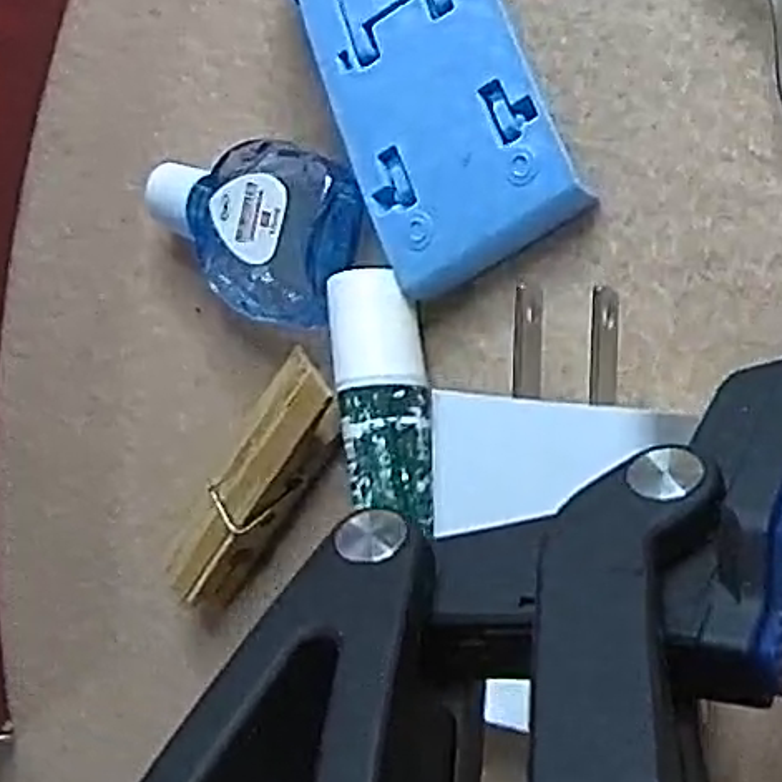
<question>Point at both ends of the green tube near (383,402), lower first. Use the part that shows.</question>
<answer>(408,534) and (366,268)</answer>
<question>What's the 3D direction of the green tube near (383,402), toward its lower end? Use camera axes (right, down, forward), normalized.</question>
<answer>[0.11, 0.98, -0.17]</answer>
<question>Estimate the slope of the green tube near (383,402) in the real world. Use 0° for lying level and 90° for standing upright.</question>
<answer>0°</answer>
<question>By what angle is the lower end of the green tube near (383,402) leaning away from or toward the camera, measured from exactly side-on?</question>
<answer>Toward the camera by 9°</answer>
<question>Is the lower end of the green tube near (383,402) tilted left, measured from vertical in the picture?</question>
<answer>No</answer>
